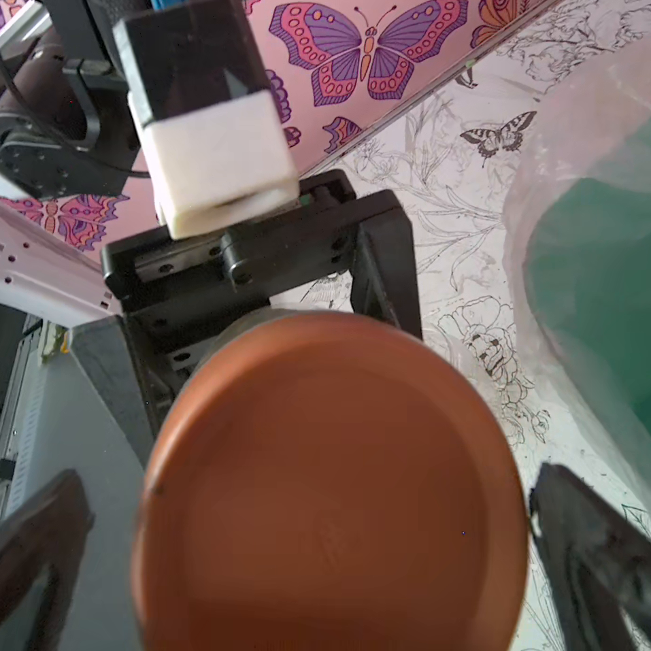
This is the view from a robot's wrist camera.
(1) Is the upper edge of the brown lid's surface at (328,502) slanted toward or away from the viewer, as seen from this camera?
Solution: Toward the viewer.
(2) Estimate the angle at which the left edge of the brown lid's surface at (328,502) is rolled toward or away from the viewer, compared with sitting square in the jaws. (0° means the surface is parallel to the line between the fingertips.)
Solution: Toward the viewer by 8°.
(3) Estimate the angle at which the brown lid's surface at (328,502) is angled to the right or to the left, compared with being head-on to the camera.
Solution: To the right by 12°.
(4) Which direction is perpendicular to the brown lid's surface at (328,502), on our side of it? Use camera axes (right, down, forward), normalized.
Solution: (0.18, 0.15, -0.97)
